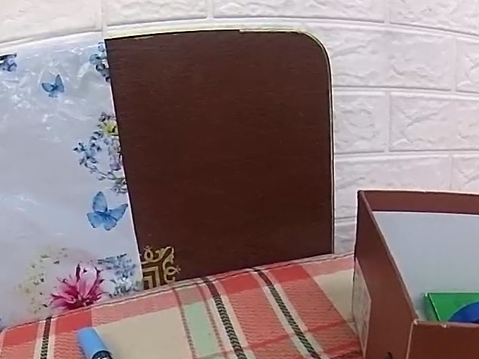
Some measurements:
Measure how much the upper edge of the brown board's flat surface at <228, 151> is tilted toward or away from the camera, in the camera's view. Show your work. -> Normal (right, down, forward): [0.31, 0.16, -0.94]
Result: Toward by 6°
